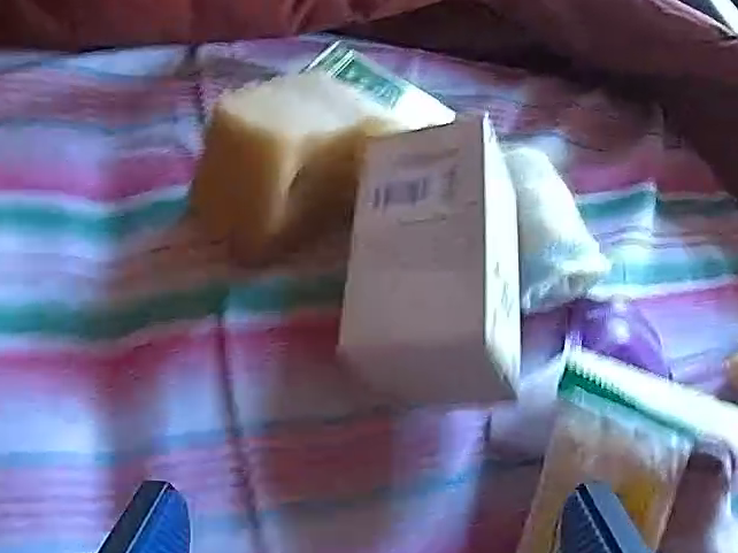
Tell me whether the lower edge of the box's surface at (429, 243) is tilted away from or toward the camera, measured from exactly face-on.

Toward

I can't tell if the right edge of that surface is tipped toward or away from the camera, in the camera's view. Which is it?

Toward

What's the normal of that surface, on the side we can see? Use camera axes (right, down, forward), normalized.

x=-0.37, y=-0.52, z=-0.77

